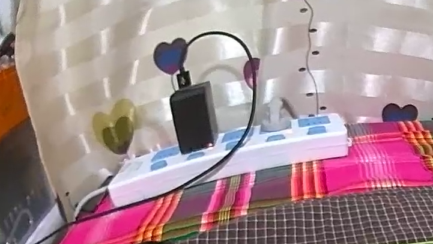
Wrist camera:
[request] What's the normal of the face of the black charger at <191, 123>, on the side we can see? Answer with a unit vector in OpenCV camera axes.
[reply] [-0.04, 0.29, -0.96]
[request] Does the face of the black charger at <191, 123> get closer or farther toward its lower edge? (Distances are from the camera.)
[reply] farther
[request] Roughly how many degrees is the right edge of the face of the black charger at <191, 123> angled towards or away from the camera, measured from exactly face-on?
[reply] towards the camera by 6 deg
